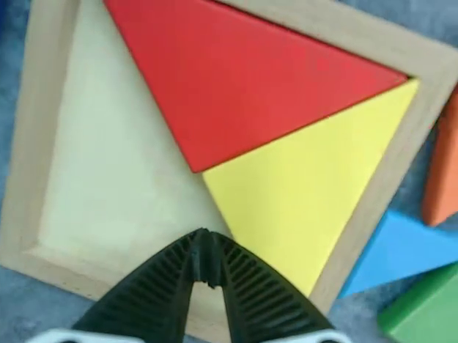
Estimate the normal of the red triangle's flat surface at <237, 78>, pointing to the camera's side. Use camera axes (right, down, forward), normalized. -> (-0.09, 0.26, -0.96)
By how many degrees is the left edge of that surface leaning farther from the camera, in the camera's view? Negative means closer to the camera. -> 4
